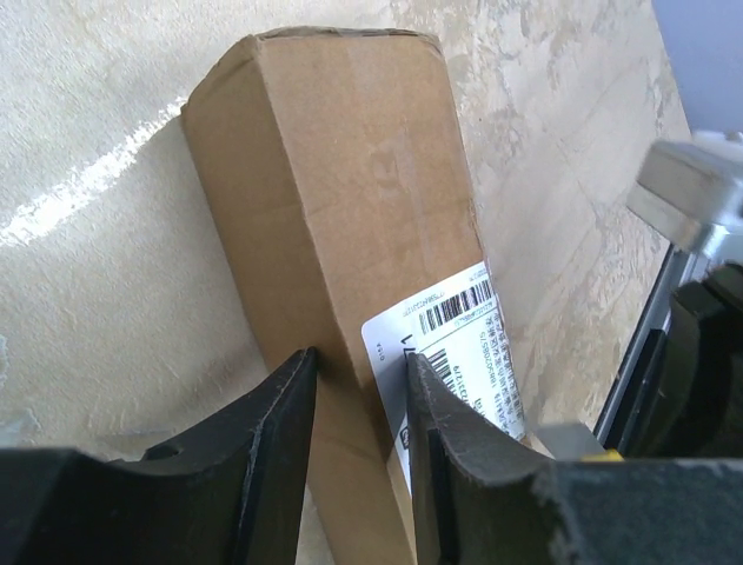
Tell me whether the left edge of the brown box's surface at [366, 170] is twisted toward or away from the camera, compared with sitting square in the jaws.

toward

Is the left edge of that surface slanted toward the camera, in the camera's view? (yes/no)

yes

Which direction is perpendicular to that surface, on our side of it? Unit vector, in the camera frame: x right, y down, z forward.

(0.63, 0.03, -0.78)

